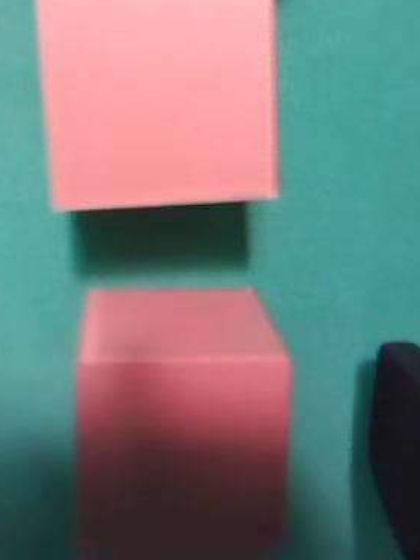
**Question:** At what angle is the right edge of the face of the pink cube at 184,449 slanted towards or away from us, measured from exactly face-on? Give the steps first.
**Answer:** Normal (right, down, forward): [0.12, 0.29, -0.95]
Result: away from us by 5 degrees

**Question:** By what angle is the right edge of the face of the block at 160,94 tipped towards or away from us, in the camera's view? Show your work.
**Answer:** Normal (right, down, forward): [0.13, 0.30, -0.94]
Result: away from us by 4 degrees

